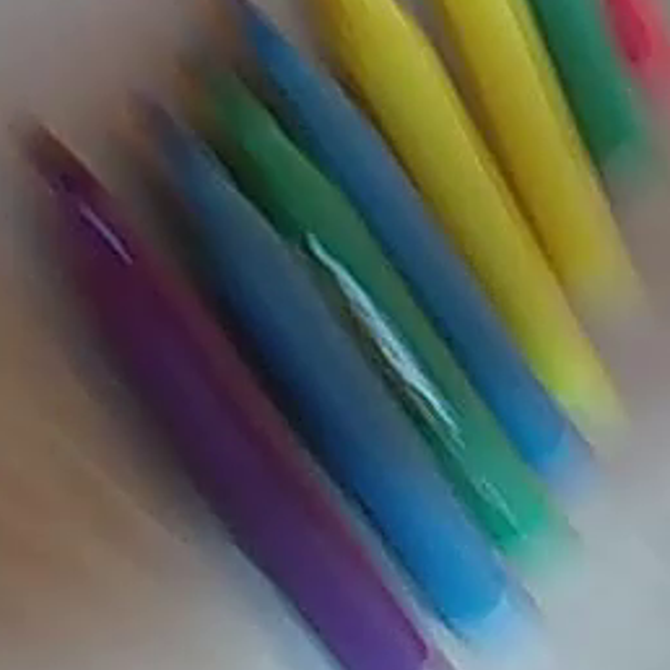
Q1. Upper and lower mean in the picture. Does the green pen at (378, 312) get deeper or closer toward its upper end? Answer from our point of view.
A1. Closer.

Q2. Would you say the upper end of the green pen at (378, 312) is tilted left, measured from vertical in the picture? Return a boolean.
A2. True

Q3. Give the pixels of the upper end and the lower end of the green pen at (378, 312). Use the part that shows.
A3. (219, 75) and (542, 546)

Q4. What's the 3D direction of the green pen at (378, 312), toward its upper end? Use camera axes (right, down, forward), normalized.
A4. x=-0.51, y=-0.72, z=-0.46

